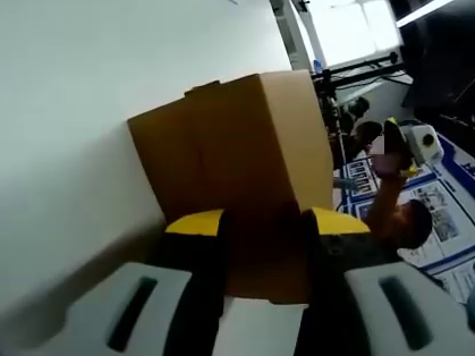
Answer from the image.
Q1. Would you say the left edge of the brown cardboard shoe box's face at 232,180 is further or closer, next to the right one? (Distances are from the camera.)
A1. further

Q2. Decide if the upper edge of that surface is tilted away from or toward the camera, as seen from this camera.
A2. toward

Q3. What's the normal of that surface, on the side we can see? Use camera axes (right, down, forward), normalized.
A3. [-0.30, 0.38, -0.88]

